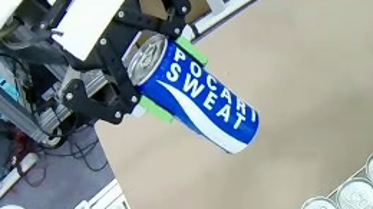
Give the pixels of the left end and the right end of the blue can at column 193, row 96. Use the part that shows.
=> column 136, row 52 and column 252, row 139
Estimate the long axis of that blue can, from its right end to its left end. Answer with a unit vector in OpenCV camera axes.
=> x=-0.70, y=-0.48, z=-0.53
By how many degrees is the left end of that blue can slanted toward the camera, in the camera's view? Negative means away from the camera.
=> 33
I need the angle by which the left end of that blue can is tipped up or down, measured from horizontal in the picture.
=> Up by 37°.
